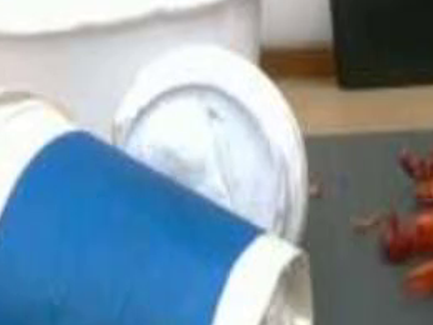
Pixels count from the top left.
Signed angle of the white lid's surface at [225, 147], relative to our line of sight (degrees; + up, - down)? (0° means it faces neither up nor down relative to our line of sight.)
3
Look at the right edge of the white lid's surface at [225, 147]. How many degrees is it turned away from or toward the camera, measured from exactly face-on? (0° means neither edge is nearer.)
Toward by 5°
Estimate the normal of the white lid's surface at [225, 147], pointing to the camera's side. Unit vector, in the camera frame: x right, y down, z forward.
[-0.10, -0.04, -0.99]
